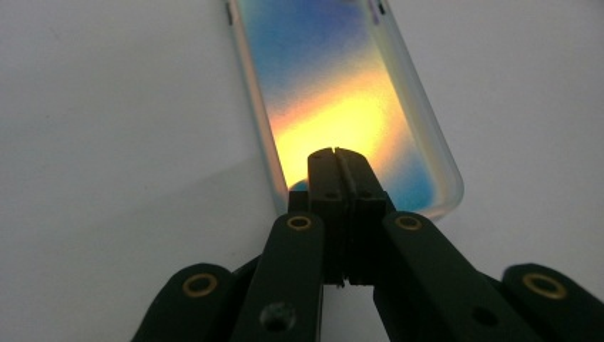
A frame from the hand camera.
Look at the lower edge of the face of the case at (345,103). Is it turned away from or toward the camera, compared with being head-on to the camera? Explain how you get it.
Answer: Normal (right, down, forward): [0.26, -0.34, -0.91]
Result: toward the camera
